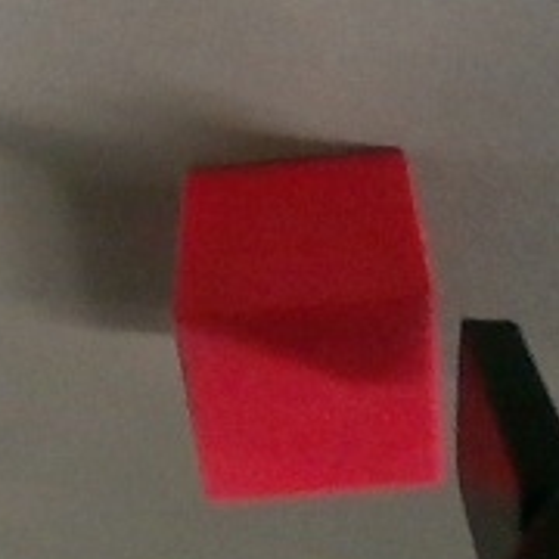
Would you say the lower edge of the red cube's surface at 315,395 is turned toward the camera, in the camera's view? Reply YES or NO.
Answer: NO
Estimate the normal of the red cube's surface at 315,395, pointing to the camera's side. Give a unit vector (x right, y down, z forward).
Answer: [-0.02, 0.56, -0.83]
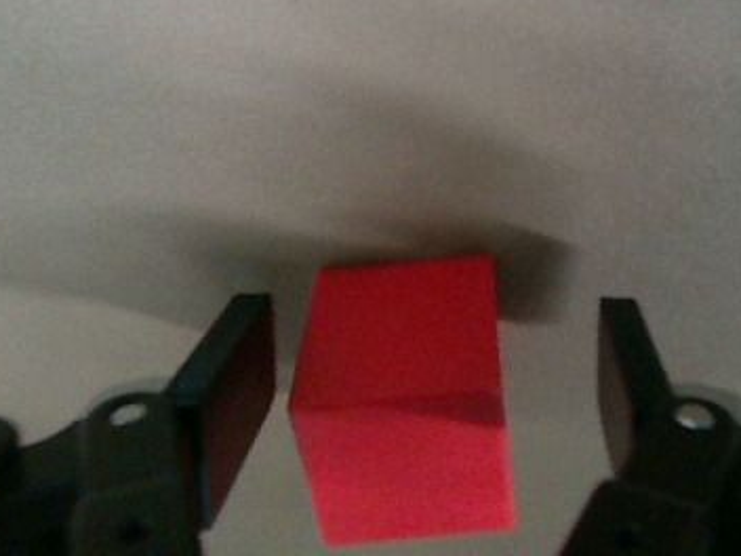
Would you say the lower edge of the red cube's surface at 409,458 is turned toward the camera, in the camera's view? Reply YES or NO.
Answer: NO
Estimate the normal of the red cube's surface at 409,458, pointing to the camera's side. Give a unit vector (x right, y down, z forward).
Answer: [-0.05, 0.59, -0.81]
